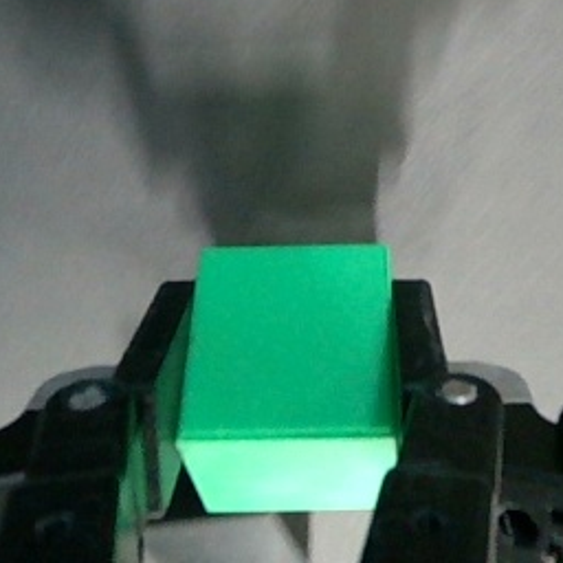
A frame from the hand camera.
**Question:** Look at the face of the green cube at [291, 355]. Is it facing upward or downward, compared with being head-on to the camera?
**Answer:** up

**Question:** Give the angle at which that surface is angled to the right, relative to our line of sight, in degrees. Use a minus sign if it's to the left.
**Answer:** -6

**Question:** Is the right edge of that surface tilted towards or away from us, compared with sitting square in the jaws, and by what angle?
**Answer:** 1° towards

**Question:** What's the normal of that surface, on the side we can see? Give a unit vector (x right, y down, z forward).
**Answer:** (-0.10, -0.54, -0.84)

